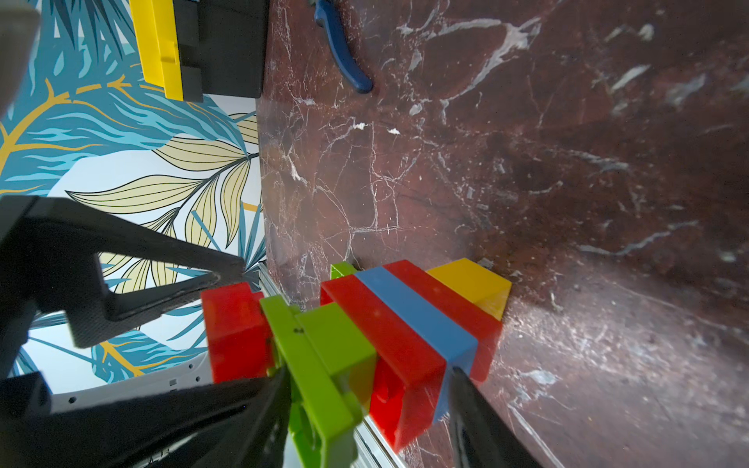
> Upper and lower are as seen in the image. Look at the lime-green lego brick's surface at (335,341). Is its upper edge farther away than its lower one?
yep
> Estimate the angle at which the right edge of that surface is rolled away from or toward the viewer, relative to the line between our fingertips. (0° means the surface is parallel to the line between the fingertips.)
5° away
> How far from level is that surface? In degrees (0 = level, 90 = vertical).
89°
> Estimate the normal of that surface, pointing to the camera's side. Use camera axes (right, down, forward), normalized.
[0.10, -0.91, -0.40]
